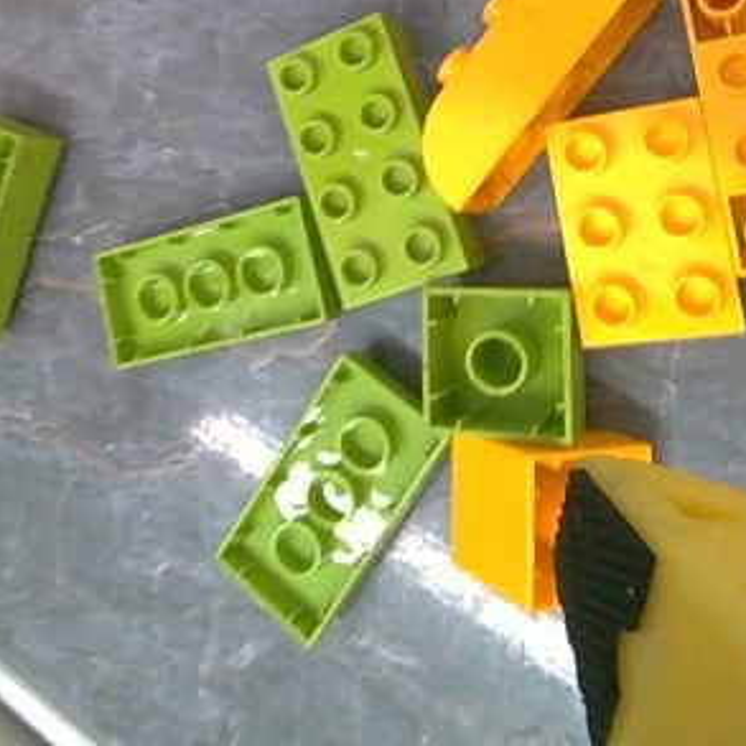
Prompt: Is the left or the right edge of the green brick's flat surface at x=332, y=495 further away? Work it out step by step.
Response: Normal (right, down, forward): [-0.37, 0.15, -0.92]
Result: left

